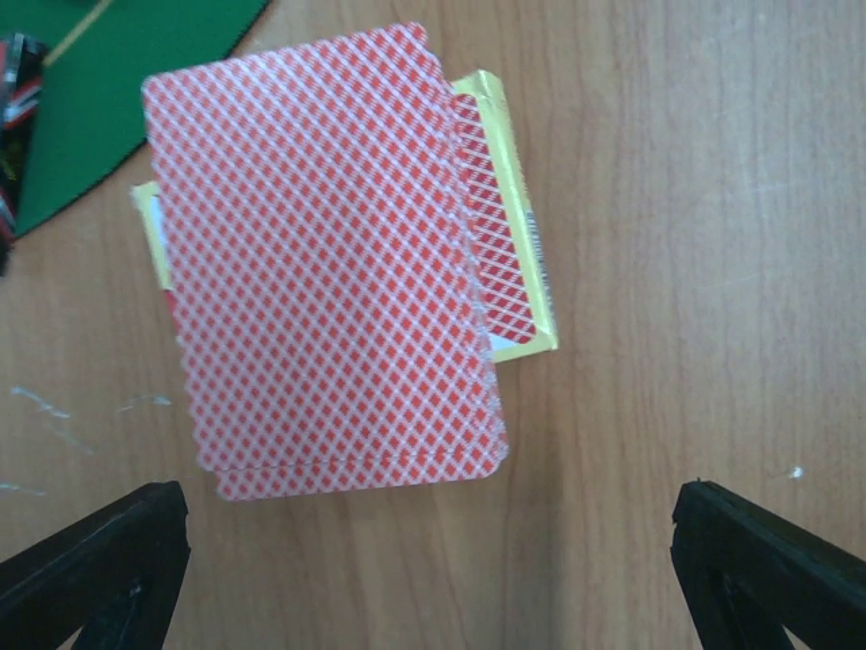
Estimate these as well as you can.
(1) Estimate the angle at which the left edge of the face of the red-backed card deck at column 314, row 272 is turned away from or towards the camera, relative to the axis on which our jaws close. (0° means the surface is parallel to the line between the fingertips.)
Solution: Away by 7°
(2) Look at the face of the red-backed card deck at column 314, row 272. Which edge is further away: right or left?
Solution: Left
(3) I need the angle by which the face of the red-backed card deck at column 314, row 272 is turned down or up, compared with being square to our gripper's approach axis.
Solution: Up by 21°
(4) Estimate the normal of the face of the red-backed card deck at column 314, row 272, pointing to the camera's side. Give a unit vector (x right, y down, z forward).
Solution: [-0.12, 0.07, -0.99]
